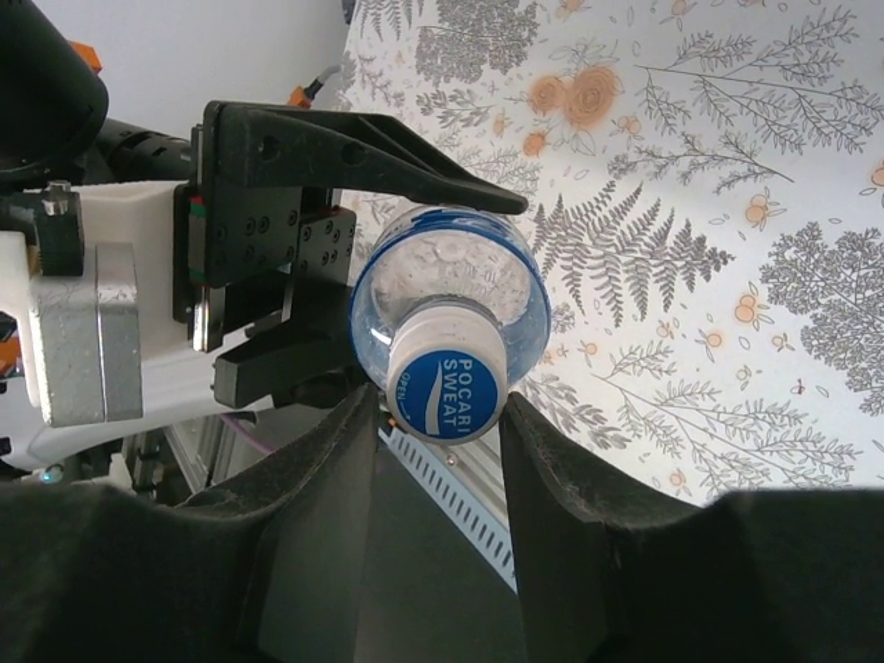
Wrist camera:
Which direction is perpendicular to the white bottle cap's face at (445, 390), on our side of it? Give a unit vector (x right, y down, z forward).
(-0.07, 0.34, -0.94)
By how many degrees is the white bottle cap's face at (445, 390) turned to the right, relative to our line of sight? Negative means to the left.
-4
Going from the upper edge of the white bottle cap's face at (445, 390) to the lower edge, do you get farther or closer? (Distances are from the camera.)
Farther.
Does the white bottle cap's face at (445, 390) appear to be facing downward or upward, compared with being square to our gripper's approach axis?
Up.
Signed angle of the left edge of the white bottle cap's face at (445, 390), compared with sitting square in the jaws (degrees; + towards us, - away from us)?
-4
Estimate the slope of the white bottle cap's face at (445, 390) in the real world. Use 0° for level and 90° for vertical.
46°.
